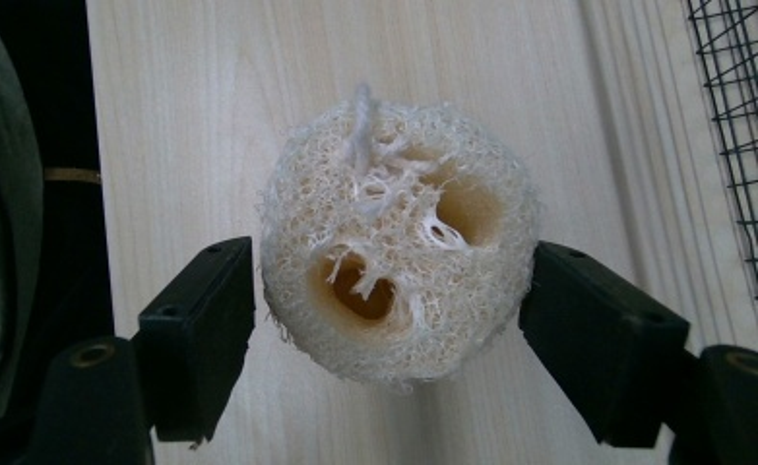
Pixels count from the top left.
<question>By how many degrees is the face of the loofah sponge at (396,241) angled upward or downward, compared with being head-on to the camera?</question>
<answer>Down by 5°.</answer>
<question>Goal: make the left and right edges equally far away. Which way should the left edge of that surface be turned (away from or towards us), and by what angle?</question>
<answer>Turn it away from us by 8°.</answer>
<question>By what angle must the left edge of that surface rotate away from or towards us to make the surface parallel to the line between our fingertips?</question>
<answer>0°.</answer>
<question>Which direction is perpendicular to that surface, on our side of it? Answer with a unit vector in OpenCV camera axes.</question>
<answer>(0.09, 0.07, -0.99)</answer>
